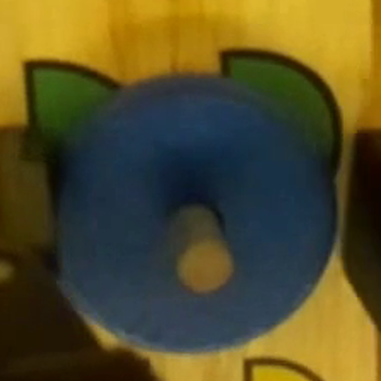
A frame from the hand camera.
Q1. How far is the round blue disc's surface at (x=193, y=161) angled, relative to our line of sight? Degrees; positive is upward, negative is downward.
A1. -12

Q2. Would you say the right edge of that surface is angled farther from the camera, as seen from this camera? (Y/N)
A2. Y

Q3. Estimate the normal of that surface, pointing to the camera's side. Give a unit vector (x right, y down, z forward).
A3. (0.14, 0.23, -0.96)

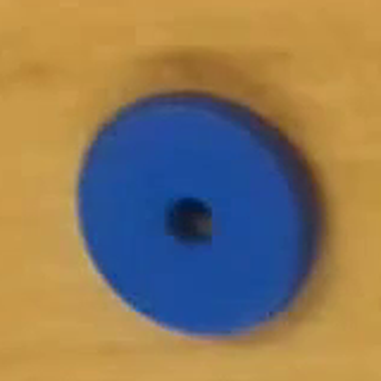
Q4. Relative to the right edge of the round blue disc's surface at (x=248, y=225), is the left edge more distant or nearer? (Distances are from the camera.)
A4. more distant

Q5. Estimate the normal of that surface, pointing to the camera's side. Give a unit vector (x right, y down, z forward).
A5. (-0.33, 0.15, -0.93)

